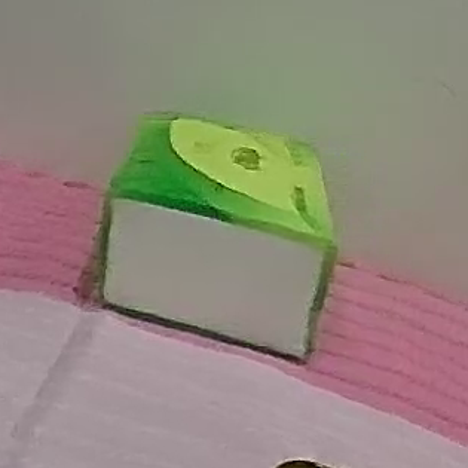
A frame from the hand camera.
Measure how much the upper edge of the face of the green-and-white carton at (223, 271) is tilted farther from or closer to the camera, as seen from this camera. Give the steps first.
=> Normal (right, down, forward): x=-0.04, y=0.35, z=-0.94
Result: 23 degrees closer to the camera.
